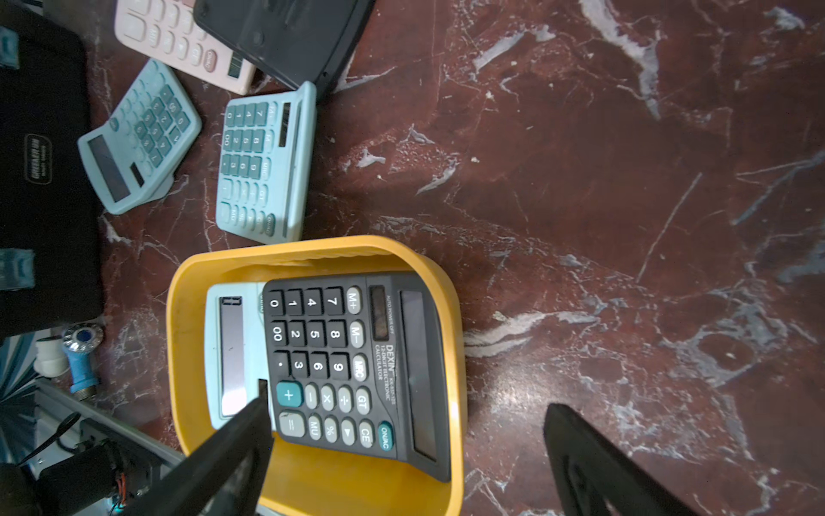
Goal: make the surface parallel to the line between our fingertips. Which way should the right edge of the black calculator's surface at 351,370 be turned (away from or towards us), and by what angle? Turn it 18° away from us
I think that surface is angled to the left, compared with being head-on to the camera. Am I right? Yes
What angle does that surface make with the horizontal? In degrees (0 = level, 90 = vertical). 6°
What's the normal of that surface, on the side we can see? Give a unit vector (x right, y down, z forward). x=-0.30, y=0.07, z=-0.95
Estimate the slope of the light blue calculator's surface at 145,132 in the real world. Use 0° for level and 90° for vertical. 8°
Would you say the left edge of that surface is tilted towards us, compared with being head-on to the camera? No
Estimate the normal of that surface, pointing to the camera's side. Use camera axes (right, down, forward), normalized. x=-0.28, y=-0.04, z=-0.96
